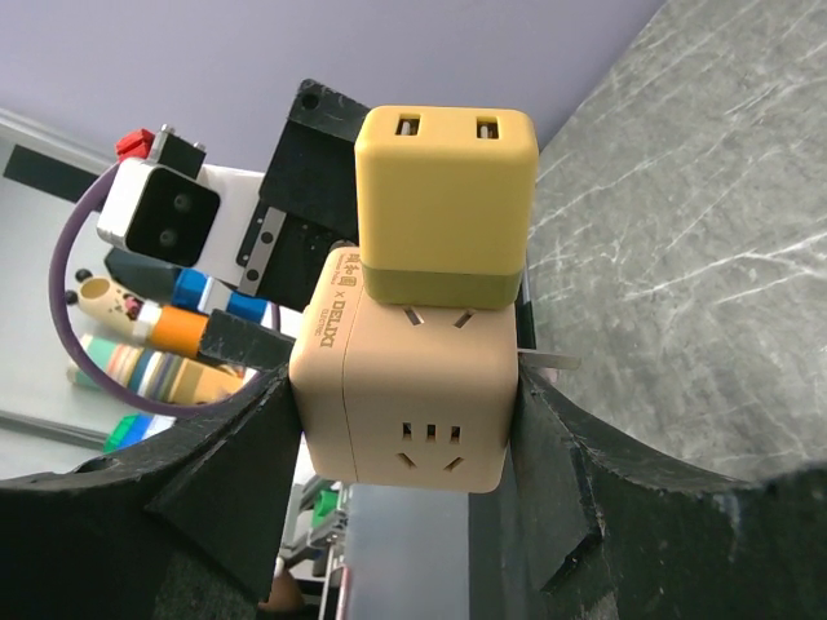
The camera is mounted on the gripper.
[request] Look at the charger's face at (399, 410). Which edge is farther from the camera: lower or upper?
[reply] The lower edge.
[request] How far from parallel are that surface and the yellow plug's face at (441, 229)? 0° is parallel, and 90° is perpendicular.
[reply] 2°.
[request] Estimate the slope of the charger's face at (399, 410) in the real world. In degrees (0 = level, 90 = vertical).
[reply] 84°.
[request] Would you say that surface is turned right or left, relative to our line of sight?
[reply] Left.
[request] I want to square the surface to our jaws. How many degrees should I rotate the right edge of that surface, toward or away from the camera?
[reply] Turn it 5° away from the camera.
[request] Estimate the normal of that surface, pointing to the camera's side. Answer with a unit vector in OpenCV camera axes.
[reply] x=-0.10, y=0.65, z=-0.76
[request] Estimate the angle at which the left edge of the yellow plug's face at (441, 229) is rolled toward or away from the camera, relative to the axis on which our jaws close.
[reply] 3° away from the camera.
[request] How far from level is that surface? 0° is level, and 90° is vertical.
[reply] 86°.
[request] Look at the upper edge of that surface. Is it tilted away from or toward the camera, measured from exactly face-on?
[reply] Toward the camera.
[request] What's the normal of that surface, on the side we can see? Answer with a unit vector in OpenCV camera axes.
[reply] x=-0.08, y=0.68, z=-0.73
